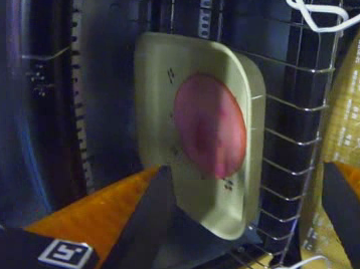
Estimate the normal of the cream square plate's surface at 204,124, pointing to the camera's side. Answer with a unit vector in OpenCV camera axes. [-0.83, 0.24, -0.50]
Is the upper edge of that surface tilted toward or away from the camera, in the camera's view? Toward the camera
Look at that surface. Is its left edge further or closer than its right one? Further
